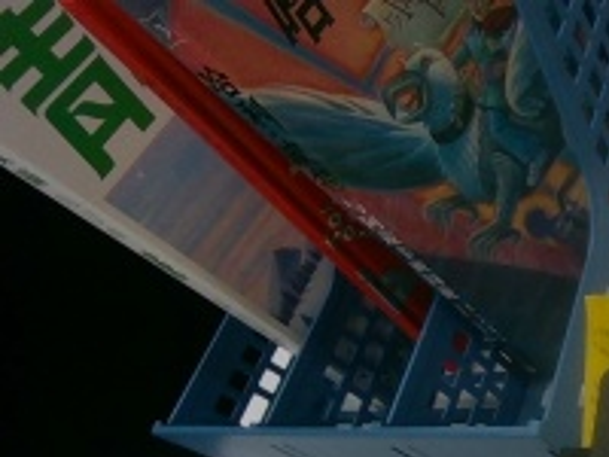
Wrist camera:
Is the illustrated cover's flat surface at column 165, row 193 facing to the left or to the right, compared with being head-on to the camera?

To the right

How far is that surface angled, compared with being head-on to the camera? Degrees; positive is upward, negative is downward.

8

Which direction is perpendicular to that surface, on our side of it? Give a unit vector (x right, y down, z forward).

[0.56, -0.09, -0.82]

